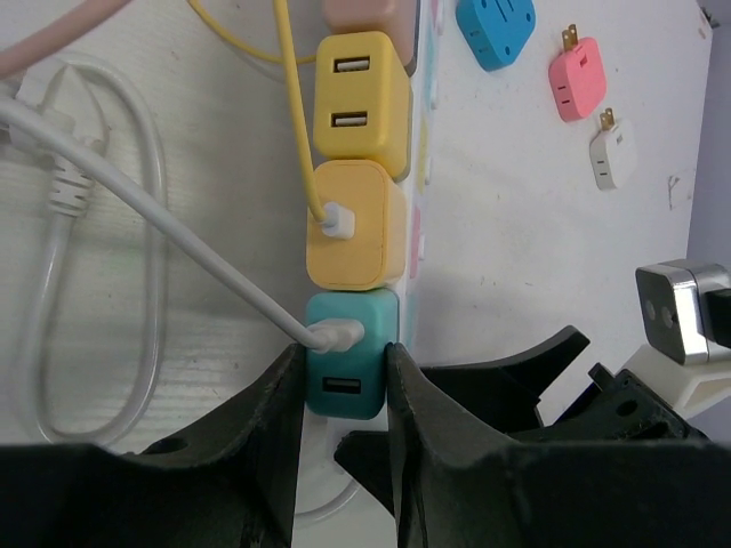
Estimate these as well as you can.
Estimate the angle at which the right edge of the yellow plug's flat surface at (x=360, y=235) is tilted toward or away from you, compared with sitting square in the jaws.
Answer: toward me by 14°
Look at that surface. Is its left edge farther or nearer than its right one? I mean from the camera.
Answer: farther
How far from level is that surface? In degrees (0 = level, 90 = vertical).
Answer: 52°
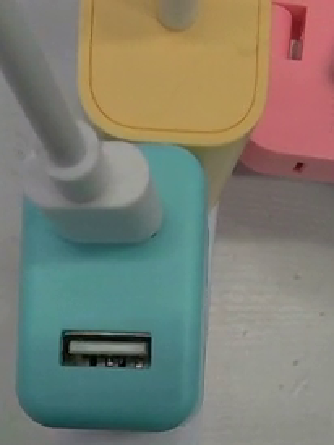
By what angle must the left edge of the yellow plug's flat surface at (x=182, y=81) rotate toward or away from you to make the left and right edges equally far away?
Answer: turn it away from me by 6°
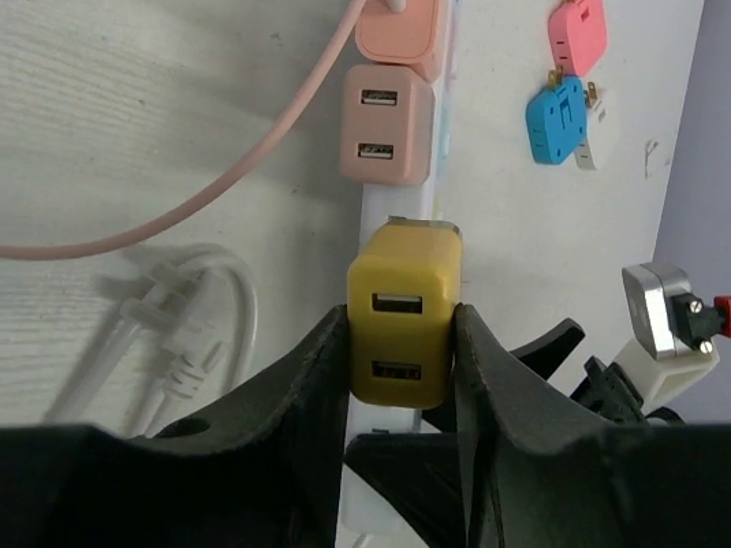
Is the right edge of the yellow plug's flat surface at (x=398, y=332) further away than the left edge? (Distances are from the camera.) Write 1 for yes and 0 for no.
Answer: 0
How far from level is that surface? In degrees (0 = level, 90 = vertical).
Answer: 57°
